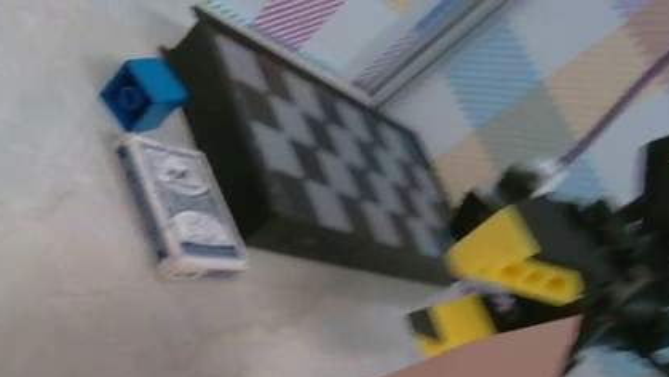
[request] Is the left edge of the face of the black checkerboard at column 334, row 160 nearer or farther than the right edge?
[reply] nearer
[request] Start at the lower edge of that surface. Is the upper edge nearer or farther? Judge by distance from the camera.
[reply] farther
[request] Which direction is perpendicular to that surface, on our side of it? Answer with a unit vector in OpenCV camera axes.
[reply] (0.75, -0.55, -0.37)
